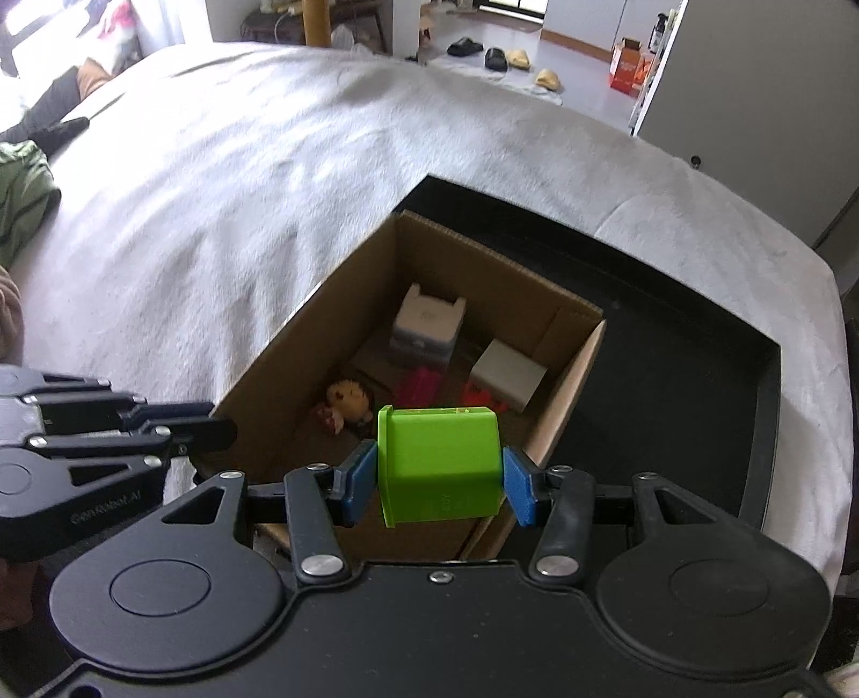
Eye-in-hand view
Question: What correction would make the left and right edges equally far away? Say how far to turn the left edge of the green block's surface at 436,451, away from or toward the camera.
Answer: turn it 4 deg away from the camera

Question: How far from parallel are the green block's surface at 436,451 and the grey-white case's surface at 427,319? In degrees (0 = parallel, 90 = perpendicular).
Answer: 4 deg

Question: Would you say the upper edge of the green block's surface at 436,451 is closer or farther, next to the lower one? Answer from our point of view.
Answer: farther

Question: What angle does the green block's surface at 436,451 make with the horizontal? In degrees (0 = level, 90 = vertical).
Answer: 5 deg

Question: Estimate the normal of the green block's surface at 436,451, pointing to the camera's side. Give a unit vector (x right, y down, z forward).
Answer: (0.05, -0.57, -0.82)

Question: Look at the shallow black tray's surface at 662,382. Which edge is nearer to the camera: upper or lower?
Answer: lower

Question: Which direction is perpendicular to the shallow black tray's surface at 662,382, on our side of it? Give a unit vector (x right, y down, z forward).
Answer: (0.03, -0.47, -0.88)

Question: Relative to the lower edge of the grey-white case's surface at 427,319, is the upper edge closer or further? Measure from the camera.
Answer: further

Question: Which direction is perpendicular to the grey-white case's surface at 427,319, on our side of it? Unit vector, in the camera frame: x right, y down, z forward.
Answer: (0.10, -0.53, -0.85)

